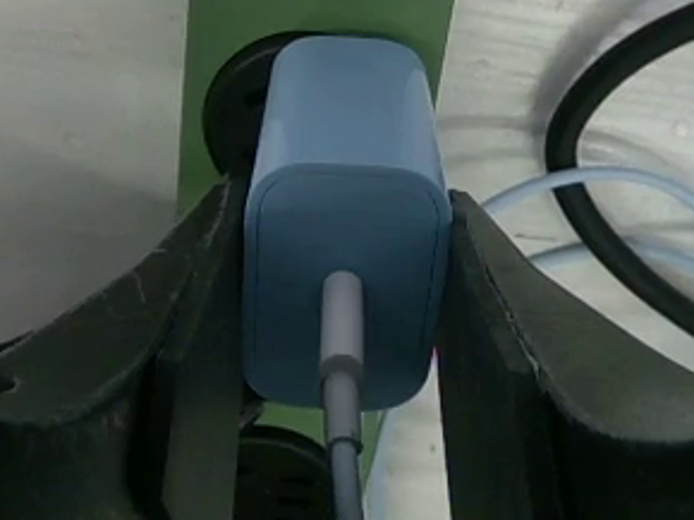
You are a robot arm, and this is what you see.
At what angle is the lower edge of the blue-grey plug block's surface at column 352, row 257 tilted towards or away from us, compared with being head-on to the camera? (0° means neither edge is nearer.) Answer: 27° away
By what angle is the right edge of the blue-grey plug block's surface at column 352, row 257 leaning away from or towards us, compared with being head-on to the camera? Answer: 3° towards
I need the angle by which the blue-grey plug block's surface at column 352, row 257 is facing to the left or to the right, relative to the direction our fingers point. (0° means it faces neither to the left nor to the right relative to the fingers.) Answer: 3° left
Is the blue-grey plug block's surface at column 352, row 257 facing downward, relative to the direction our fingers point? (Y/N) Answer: N
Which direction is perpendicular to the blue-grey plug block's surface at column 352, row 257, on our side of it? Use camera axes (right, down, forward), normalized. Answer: (-0.05, 0.45, -0.89)
